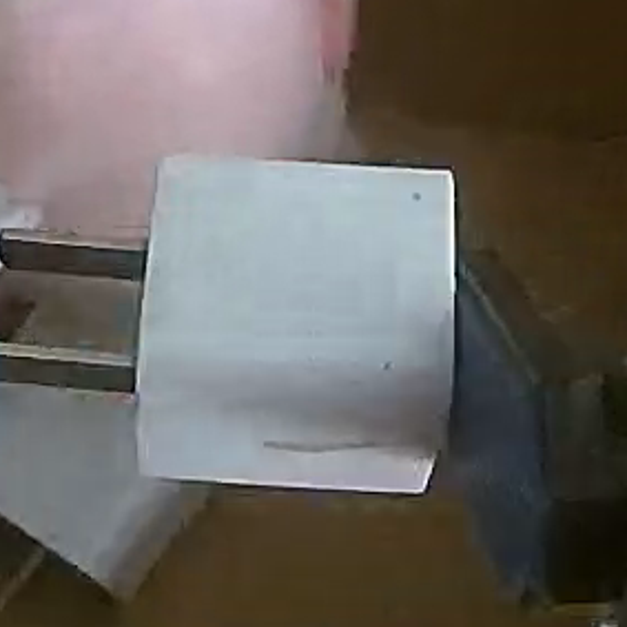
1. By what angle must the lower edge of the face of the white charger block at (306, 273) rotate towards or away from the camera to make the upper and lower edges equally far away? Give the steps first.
Normal (right, down, forward): [0.06, -0.43, -0.90]
Result: turn it away from the camera by 27 deg
